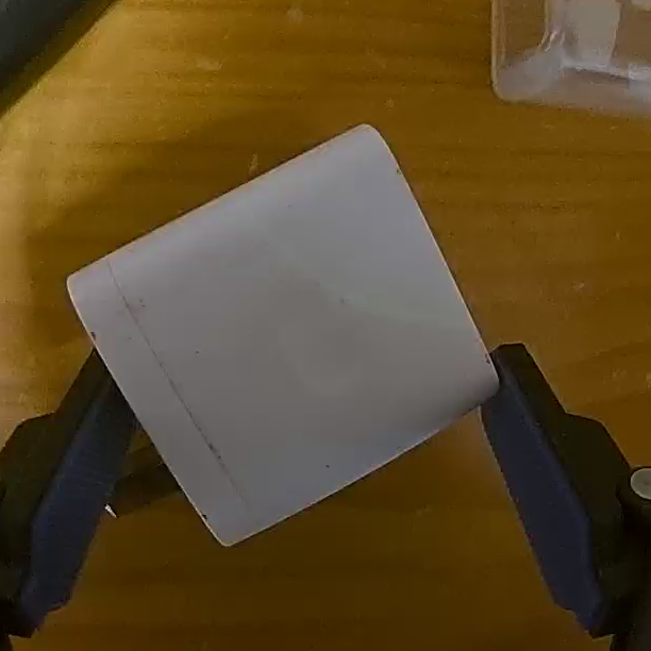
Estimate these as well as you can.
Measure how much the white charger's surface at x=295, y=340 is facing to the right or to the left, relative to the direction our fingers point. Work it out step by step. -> Normal (right, down, forward): (0.16, 0.15, -0.98)
Fingers: (-0.04, -0.46, 0.89)
Result: To the right by 7°.
